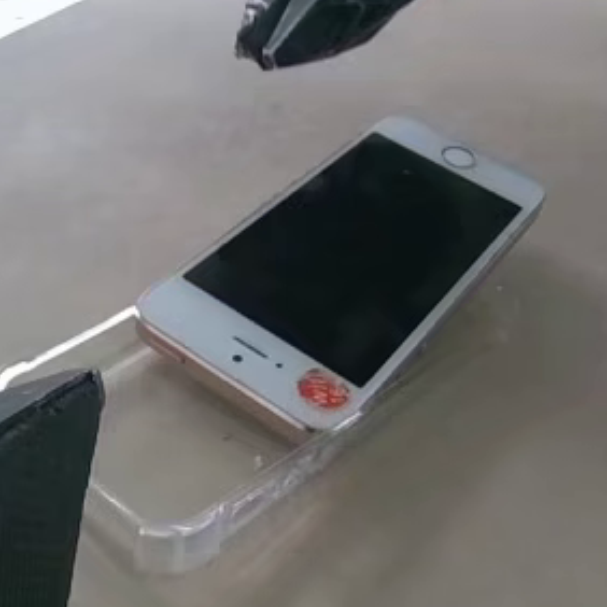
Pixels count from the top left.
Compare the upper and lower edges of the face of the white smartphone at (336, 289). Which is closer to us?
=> The lower edge.
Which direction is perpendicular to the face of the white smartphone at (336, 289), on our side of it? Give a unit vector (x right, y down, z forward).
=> [0.10, -0.67, -0.74]
